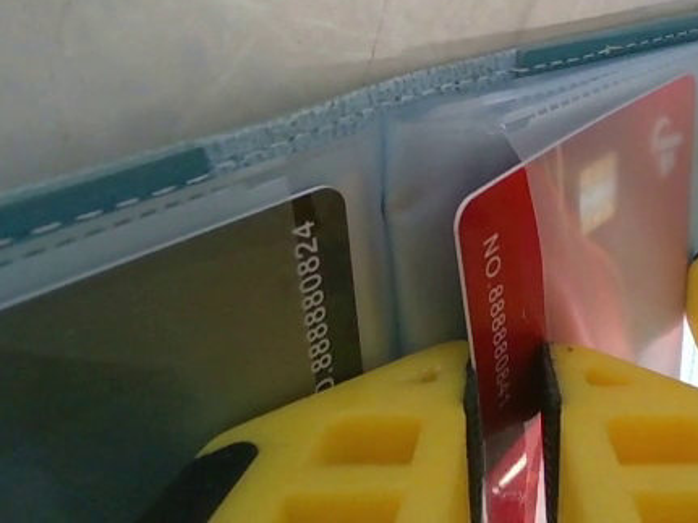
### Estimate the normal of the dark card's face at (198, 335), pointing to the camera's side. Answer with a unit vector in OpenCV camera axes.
[0.38, 0.40, -0.83]

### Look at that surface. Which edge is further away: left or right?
Right

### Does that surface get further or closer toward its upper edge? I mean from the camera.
Closer

